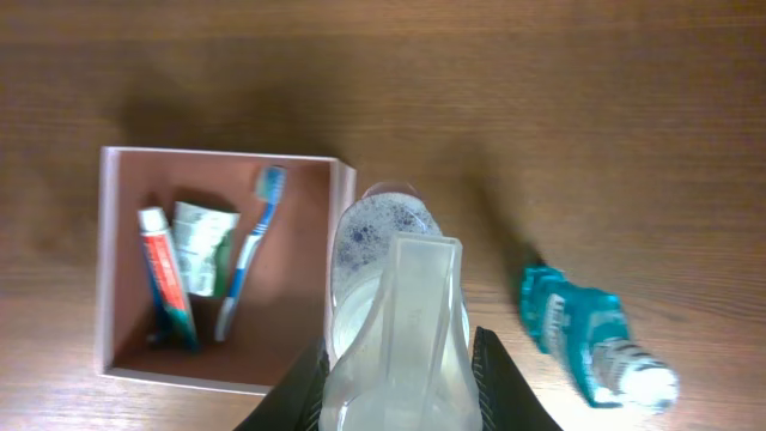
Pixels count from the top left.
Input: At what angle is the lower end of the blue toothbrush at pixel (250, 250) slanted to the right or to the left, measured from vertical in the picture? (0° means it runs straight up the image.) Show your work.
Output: Ends: lower (216, 341); upper (281, 167)
Result: 21° to the left
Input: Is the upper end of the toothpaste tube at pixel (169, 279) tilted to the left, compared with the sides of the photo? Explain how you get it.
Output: Ends: upper (146, 208); lower (193, 350)
Result: yes
